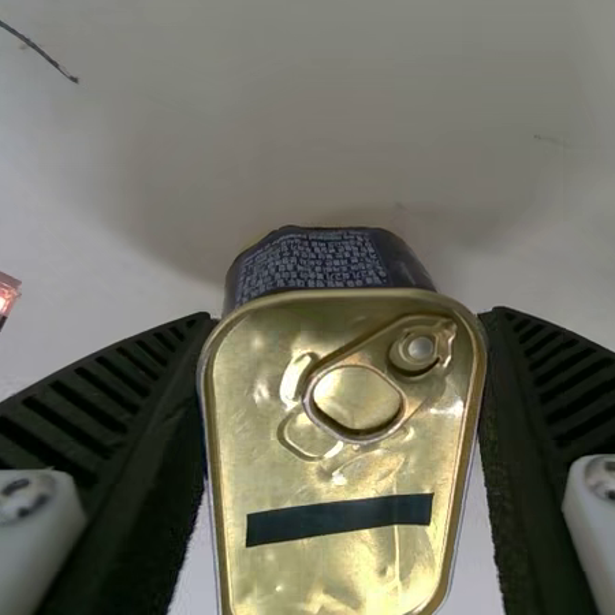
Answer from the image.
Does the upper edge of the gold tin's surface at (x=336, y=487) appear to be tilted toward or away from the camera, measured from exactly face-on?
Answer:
toward
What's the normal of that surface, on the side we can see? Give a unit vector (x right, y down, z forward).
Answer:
x=0.06, y=0.28, z=-0.96
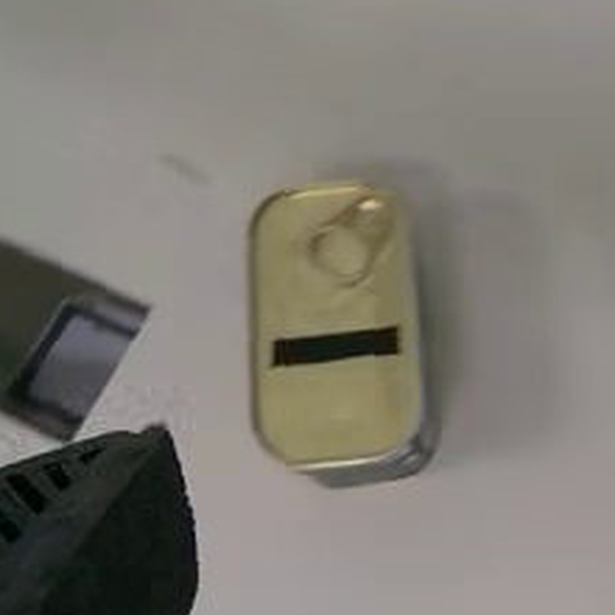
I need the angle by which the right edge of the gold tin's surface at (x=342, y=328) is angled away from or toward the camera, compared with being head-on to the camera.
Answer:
13° toward
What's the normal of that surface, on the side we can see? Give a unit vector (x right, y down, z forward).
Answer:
x=-0.24, y=-0.33, z=-0.91
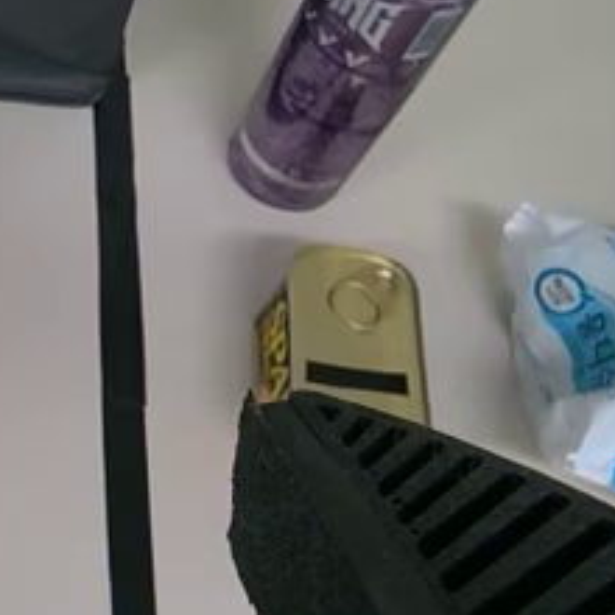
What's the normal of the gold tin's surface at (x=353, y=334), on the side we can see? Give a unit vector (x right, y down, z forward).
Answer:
x=0.36, y=-0.43, z=-0.83
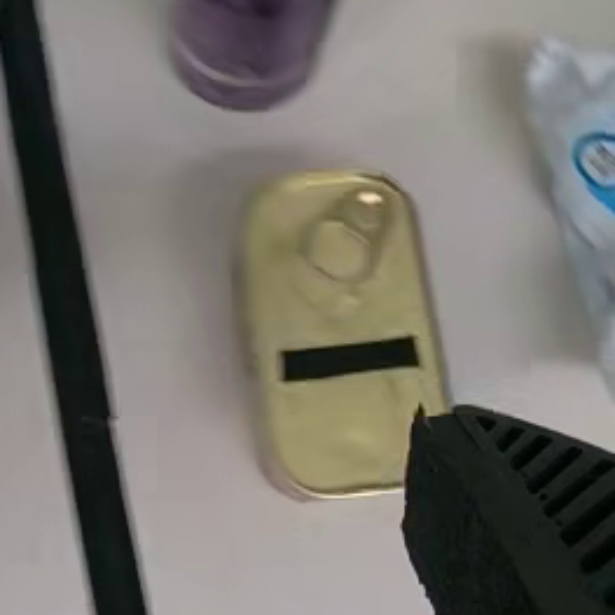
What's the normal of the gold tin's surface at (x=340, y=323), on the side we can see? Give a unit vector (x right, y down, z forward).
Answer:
x=0.17, y=-0.21, z=-0.96
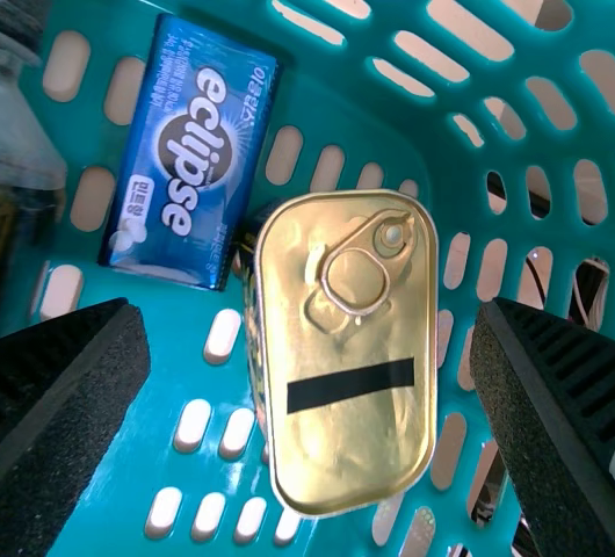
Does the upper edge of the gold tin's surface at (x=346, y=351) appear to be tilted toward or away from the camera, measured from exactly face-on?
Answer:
toward
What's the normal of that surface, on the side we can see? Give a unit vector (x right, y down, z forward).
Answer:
x=0.27, y=0.18, z=-0.95
